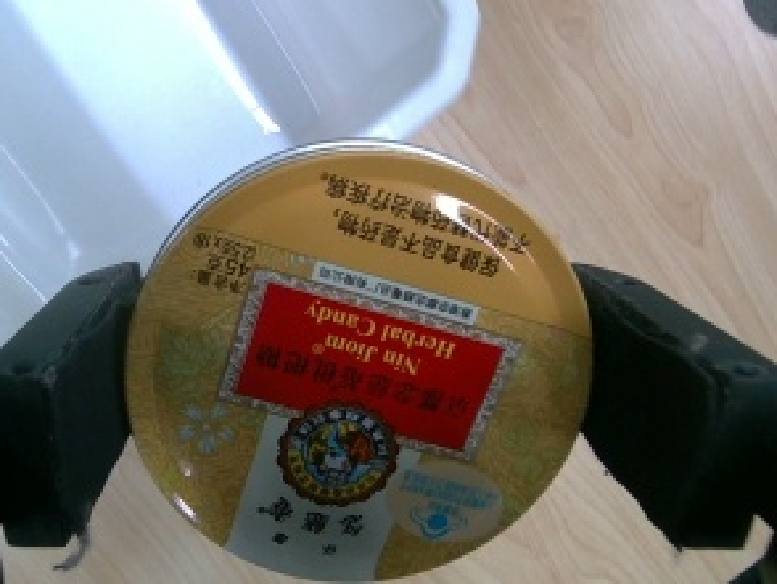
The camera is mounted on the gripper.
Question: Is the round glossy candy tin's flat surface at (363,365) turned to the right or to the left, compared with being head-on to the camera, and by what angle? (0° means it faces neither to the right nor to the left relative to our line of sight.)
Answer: Right by 7 degrees.

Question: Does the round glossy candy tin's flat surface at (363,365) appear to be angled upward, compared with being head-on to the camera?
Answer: No.

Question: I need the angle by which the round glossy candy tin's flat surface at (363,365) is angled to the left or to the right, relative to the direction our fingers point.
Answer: Right by 1 degree.

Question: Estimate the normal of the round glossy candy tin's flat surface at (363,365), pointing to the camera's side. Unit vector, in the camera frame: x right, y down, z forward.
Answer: [0.16, 0.26, -0.95]

